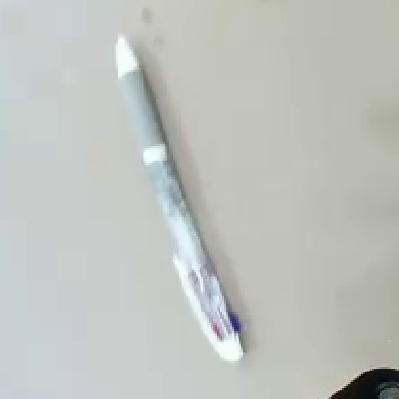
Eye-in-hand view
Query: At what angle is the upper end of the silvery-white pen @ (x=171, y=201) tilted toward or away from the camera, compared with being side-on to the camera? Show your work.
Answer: Ends: upper (x=123, y=36); lower (x=233, y=362)
Axis, lower to upper (right, down, forward): (-0.33, -0.94, 0.04)
Result: away by 3°
